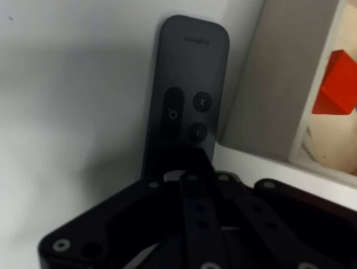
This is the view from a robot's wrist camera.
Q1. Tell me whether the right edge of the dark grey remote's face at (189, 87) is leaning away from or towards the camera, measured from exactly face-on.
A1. away

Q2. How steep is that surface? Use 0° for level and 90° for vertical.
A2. 2°

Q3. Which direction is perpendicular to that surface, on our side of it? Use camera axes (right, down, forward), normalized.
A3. [0.35, 0.07, -0.93]

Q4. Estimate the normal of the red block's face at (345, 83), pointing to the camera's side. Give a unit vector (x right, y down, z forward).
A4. [0.33, 0.11, -0.94]

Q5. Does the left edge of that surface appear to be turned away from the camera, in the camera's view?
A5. no

